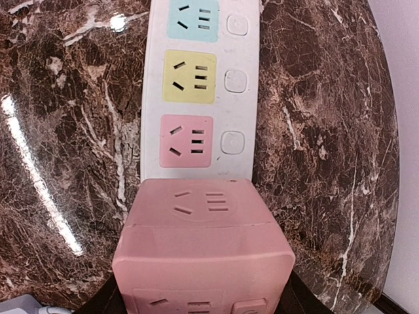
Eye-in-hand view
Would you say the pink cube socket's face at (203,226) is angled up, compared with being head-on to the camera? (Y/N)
Y

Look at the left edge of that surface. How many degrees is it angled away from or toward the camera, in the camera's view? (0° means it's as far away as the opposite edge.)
4° toward

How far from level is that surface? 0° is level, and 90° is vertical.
81°

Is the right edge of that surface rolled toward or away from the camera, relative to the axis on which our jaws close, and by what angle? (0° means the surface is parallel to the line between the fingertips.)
3° away

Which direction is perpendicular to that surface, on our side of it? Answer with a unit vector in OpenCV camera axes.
x=0.05, y=-0.94, z=-0.33

